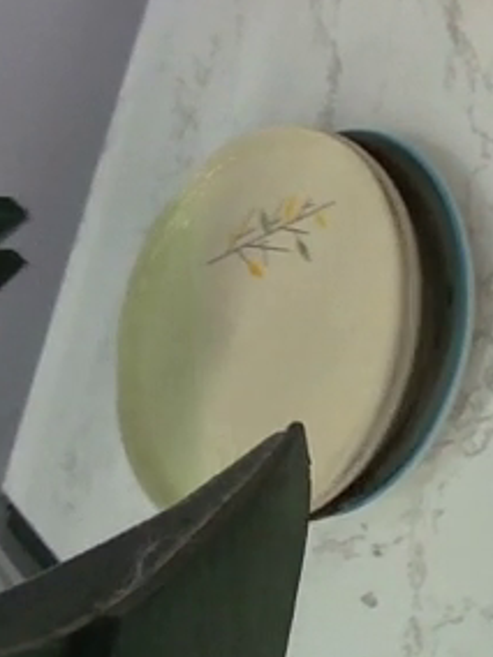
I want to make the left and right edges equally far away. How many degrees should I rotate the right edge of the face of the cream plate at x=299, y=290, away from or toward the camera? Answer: Turn it 46° away from the camera
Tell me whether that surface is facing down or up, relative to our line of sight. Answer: Up
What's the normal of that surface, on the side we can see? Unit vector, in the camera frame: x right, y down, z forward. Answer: (-0.75, -0.16, -0.65)
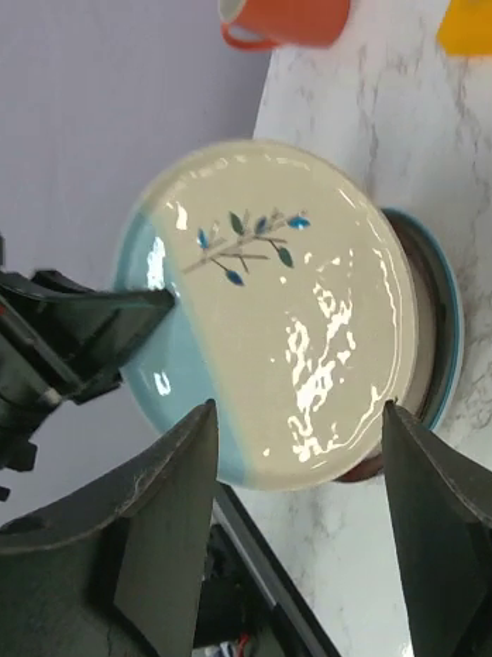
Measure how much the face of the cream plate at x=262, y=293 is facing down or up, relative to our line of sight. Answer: 9° down
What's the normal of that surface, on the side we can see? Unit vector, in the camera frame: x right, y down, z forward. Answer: (-0.51, 0.19, -0.84)
